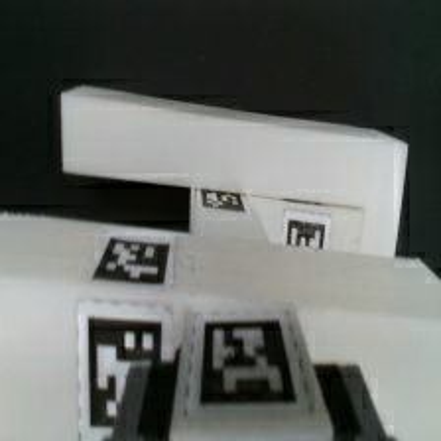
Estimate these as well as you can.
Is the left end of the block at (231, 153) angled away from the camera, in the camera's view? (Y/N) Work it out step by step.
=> Ends: left (61, 127); right (404, 177)
Axis, right to left (right, down, forward): x=-0.99, y=-0.06, z=-0.13
Result: N
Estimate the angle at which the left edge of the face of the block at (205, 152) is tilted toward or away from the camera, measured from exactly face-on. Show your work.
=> Normal (right, down, forward): x=0.11, y=0.26, z=-0.96
Result: Toward by 4 degrees
